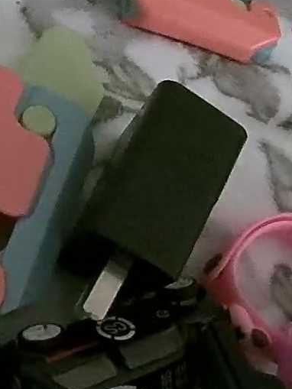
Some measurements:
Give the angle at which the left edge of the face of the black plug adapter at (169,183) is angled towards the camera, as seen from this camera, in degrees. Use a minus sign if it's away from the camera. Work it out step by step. Normal (right, down, forward): x=0.37, y=-0.23, z=-0.90
Result: 26
